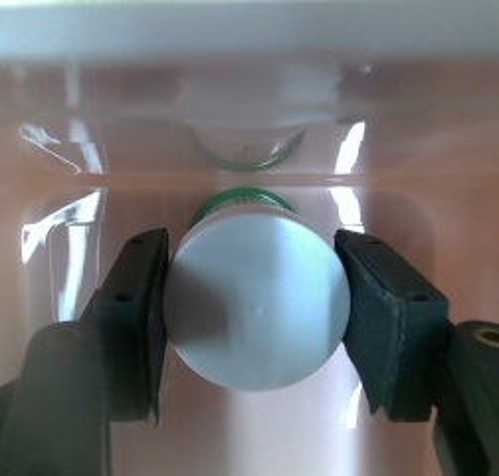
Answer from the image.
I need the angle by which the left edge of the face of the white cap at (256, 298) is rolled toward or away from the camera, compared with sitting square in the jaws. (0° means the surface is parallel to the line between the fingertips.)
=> 0 degrees
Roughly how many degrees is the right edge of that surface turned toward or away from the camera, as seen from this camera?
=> 7 degrees away from the camera
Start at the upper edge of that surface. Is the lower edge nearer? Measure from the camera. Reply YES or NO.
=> NO
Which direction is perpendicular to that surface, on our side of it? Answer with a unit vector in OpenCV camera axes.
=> (0.10, 0.22, -0.97)
